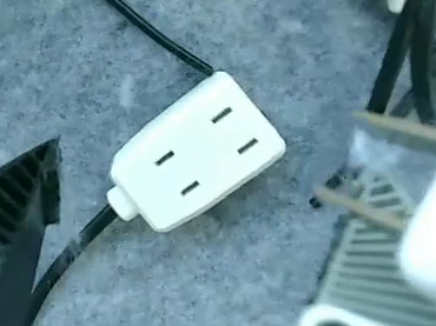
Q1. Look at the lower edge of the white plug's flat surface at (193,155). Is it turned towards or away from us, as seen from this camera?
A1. Away

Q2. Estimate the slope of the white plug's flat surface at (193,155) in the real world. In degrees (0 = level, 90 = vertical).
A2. 1°

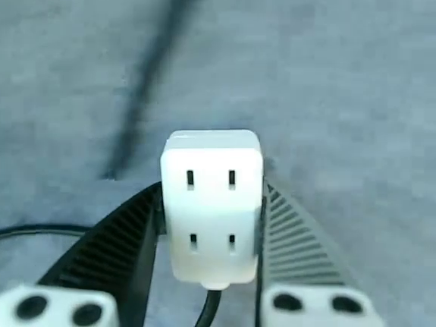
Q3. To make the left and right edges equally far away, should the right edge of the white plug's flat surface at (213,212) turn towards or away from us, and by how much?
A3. Turn it away from us by 3°

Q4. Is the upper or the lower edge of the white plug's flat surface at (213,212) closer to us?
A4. Upper

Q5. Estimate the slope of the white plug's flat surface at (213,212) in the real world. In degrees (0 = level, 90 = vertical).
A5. 6°

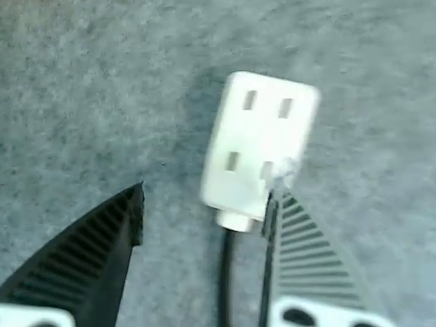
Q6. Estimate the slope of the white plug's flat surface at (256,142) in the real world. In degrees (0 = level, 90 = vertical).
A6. 0°

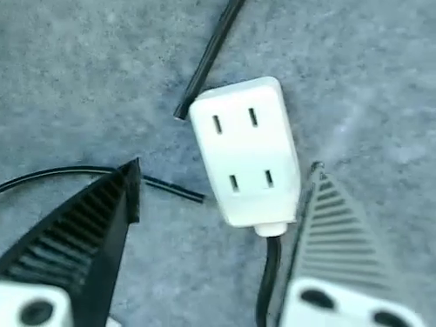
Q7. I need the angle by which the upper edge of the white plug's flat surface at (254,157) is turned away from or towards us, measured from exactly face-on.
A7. Towards by 20°

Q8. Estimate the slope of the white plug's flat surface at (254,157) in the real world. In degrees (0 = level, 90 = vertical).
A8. 2°

